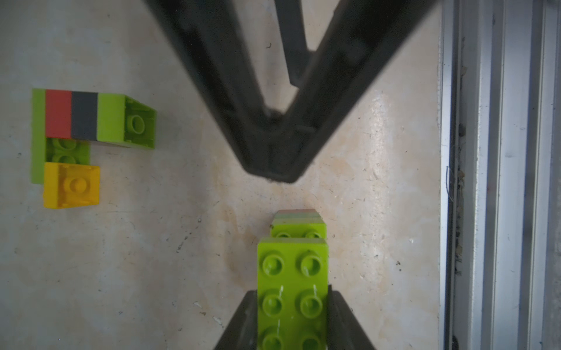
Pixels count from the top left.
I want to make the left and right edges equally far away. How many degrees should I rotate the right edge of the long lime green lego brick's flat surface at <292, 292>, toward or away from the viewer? turn it 1° away from the viewer
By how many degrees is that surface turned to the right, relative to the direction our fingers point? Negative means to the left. -3
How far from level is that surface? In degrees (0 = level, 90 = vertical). 8°
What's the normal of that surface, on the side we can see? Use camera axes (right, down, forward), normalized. (-0.07, -0.15, -0.99)
